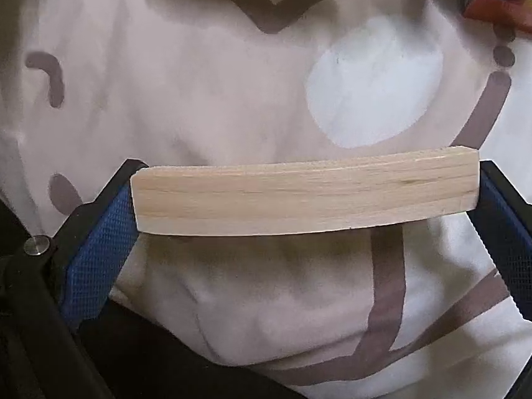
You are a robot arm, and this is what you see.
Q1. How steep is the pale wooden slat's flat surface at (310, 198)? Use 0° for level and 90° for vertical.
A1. 11 degrees

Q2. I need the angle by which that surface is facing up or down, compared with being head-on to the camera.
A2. 11 degrees down

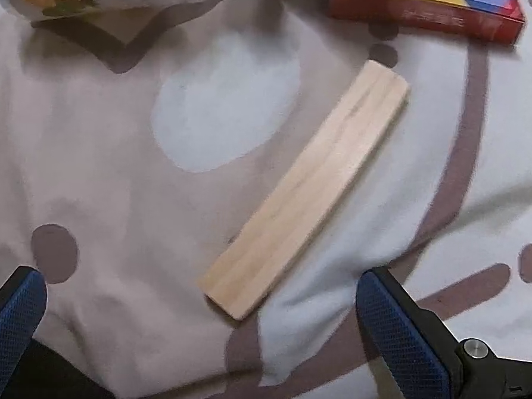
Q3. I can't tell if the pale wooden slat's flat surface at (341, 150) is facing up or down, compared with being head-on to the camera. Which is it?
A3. Up

